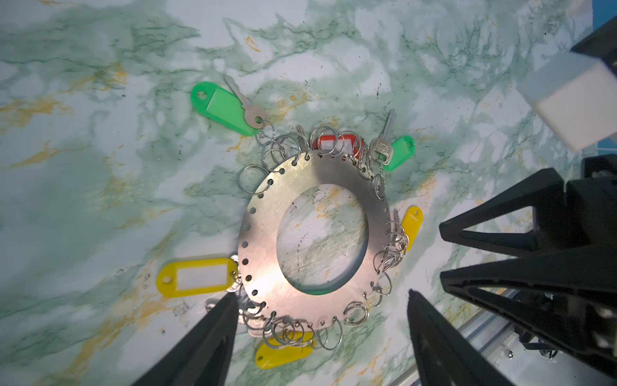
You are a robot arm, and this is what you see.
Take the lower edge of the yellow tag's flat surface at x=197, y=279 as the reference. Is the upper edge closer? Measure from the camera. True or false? true
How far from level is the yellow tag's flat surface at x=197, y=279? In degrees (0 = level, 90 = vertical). 1°
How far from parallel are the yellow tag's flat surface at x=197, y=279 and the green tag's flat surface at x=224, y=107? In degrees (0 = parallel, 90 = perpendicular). 1°
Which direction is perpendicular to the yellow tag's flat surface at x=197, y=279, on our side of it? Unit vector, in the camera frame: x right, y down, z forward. (0.35, 0.08, -0.93)
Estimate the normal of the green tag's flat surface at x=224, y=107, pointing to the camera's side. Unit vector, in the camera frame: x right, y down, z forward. (0.37, 0.07, -0.93)
